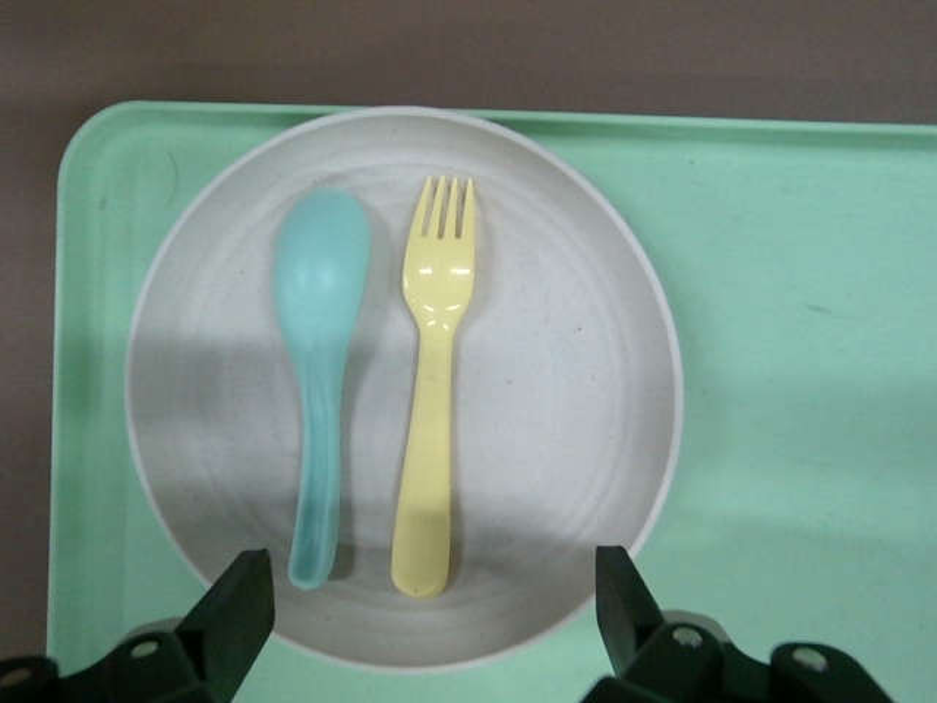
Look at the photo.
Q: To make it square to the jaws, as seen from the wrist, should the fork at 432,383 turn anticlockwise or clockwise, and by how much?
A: turn it anticlockwise by 4°
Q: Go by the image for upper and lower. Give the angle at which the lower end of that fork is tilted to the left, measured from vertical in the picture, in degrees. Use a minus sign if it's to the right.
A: 3
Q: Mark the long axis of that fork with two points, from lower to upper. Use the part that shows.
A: 421,597 and 442,177
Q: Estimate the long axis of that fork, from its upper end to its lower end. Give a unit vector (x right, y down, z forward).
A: (-0.05, 1.00, 0.06)
